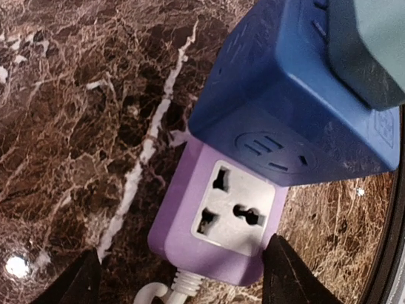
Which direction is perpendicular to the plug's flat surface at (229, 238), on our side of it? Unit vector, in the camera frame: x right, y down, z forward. x=0.37, y=-0.22, z=-0.90
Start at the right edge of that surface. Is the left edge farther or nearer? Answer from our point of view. nearer
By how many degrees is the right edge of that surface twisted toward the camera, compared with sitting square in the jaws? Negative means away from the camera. -14
